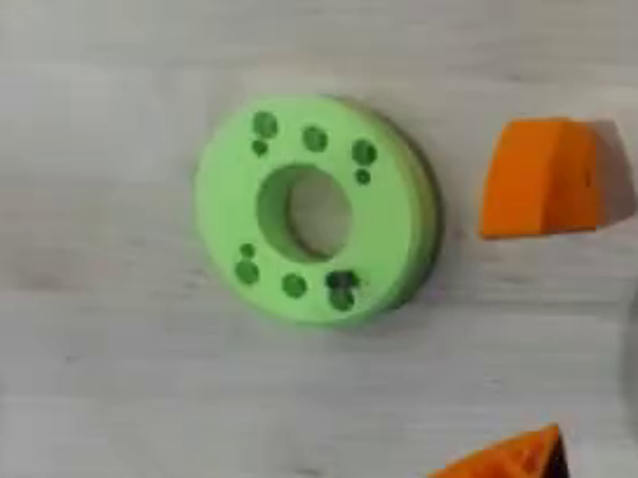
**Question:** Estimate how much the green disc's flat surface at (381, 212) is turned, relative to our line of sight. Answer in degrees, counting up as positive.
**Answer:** -2

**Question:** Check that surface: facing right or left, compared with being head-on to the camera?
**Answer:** left

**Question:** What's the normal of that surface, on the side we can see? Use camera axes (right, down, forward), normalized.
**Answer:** (-0.49, 0.06, -0.87)

